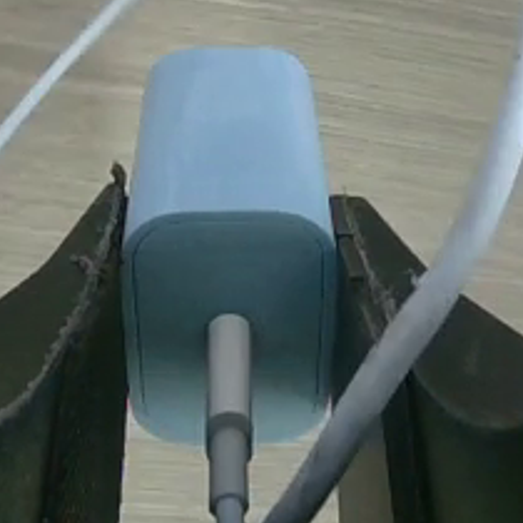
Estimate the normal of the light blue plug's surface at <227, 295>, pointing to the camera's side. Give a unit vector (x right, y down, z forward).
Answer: [0.05, 0.54, -0.84]
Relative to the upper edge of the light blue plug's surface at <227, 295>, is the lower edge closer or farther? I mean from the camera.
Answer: farther
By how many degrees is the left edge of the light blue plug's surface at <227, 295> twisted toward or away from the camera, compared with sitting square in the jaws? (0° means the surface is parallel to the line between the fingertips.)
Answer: 2 deg toward the camera
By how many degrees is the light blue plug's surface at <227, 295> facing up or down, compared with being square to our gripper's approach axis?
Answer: 27 deg up
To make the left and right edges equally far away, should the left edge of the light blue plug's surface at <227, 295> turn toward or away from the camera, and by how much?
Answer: turn it 1 deg away from the camera
